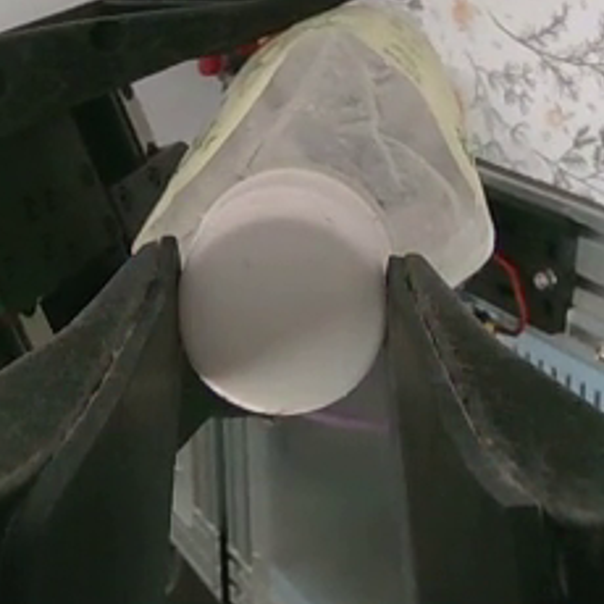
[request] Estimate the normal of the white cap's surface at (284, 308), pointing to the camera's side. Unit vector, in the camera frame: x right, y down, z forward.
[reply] (0.01, 0.36, -0.93)
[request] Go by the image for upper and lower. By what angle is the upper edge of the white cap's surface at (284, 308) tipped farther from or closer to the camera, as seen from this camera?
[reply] 22° closer
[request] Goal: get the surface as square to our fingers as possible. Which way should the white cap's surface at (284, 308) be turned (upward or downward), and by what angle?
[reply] turn it 38° down
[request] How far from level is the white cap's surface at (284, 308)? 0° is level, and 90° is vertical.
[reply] 58°
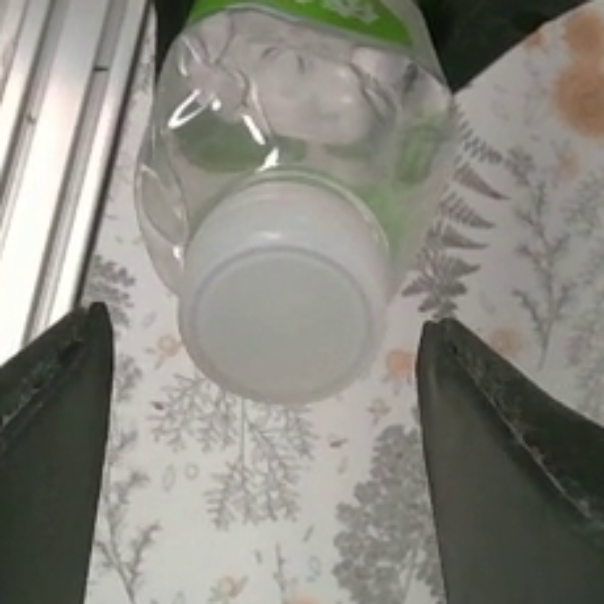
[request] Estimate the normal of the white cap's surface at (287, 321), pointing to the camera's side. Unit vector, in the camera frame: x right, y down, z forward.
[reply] (0.08, 0.53, -0.84)
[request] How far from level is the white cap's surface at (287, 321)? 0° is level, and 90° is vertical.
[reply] 43°
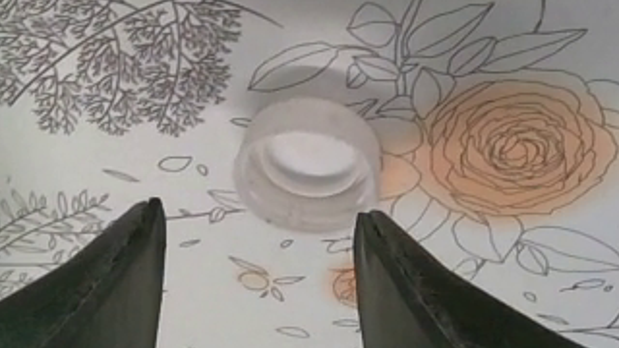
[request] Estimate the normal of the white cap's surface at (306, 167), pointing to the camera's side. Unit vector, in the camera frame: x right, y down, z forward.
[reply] (-0.16, 0.70, -0.70)
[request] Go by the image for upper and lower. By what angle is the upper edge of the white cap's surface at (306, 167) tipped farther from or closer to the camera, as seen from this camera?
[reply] 44° closer
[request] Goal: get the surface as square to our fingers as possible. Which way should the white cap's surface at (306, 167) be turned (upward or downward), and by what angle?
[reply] turn it 8° down
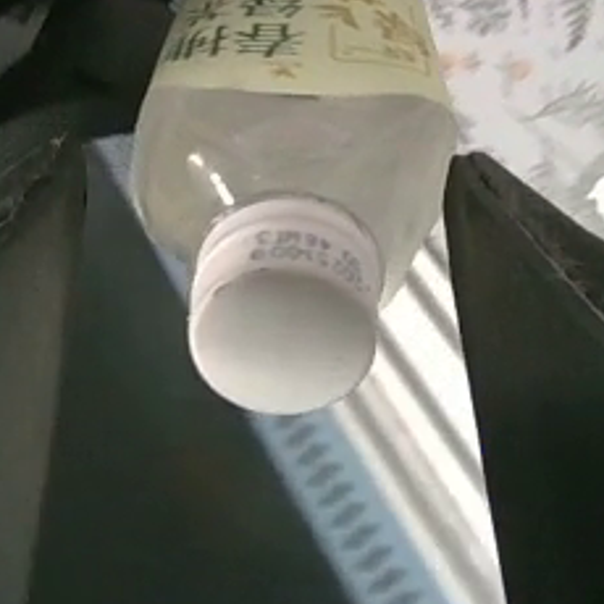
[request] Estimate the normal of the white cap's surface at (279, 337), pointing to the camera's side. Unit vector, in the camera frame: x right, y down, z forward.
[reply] (0.00, 0.55, -0.84)
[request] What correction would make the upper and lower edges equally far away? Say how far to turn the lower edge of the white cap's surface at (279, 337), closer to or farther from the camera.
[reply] turn it 35° closer to the camera
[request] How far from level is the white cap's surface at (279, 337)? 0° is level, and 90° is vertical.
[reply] 47°
